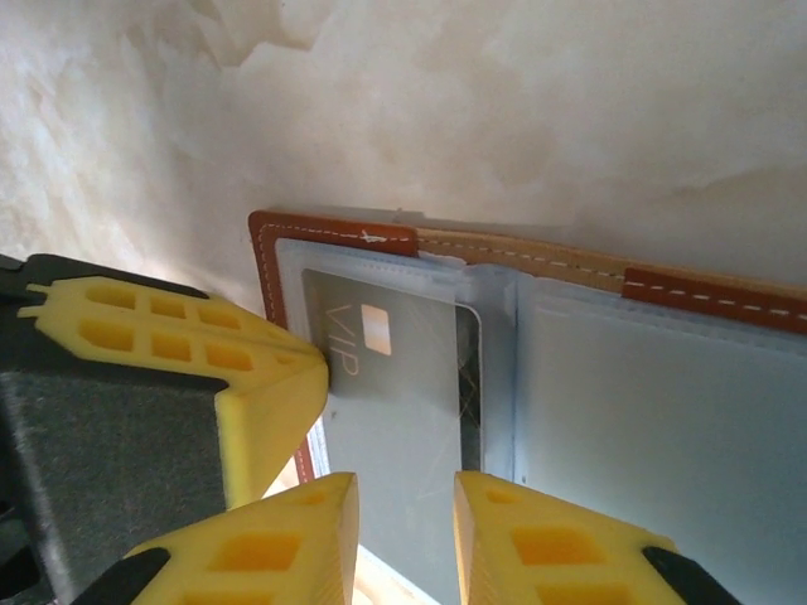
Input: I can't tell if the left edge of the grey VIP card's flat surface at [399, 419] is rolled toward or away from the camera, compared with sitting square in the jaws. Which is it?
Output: away from the camera
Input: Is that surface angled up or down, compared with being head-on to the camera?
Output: down
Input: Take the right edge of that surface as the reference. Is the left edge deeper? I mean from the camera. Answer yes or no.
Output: yes
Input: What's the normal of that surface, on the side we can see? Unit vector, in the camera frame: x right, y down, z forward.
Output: (-0.67, 0.28, -0.69)
